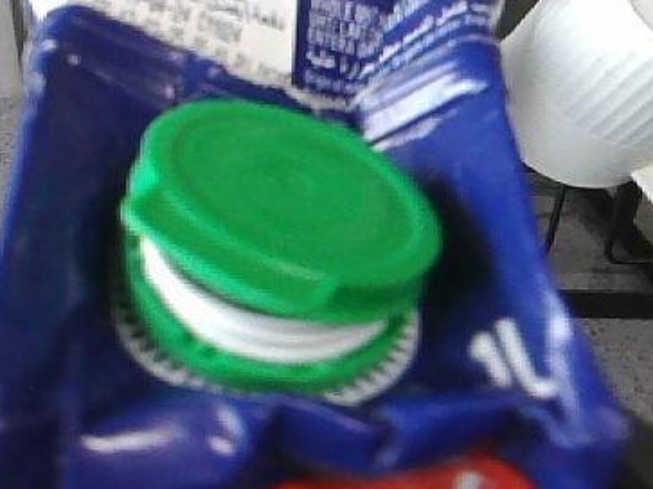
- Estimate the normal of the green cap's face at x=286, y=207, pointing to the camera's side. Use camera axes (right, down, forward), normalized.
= [0.30, -0.72, -0.62]
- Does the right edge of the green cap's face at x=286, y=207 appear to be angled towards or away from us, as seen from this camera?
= away
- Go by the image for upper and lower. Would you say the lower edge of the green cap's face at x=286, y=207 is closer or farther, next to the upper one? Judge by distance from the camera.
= closer
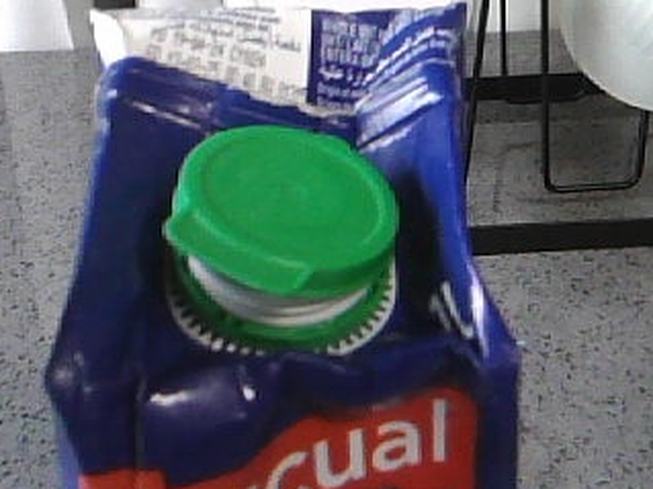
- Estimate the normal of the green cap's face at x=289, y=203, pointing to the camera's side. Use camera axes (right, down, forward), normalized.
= [0.21, -0.72, -0.66]
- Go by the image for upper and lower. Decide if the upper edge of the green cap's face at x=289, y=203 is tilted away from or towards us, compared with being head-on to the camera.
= away
